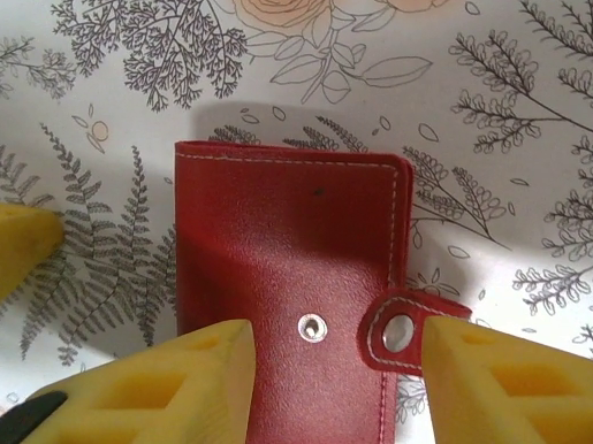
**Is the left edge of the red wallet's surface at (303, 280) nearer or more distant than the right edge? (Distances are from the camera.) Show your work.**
Normal (right, down, forward): x=-0.30, y=0.25, z=-0.92
Result: more distant

